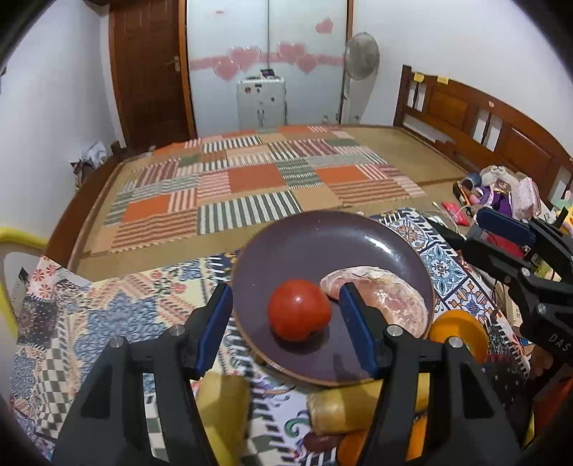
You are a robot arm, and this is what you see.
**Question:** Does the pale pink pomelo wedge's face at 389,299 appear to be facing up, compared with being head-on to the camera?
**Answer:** yes

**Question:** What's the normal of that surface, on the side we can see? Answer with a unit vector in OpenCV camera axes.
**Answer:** x=-0.29, y=-0.57, z=-0.77

